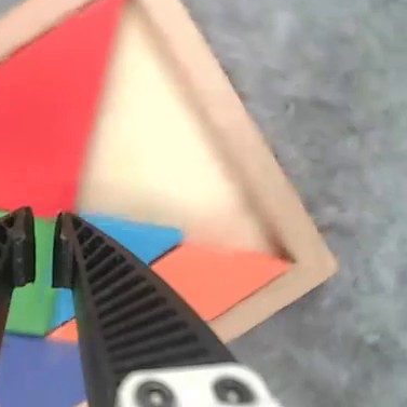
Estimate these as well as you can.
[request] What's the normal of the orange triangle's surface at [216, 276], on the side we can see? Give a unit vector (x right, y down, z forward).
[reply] [0.30, 0.23, -0.92]
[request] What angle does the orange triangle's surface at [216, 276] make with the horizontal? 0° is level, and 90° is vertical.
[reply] 1°
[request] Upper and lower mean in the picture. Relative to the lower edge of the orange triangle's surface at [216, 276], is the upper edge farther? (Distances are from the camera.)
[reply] no
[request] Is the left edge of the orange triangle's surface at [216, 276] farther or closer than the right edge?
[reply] closer
